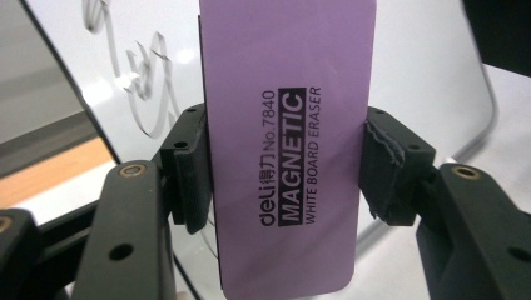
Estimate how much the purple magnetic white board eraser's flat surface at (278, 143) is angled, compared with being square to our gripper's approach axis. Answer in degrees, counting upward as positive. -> 6
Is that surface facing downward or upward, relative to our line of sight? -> down
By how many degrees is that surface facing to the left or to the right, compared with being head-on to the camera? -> 8° right
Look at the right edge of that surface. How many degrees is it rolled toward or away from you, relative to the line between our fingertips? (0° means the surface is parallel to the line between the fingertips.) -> 5° away
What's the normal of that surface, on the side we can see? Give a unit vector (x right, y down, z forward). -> [0.09, 0.20, -0.98]
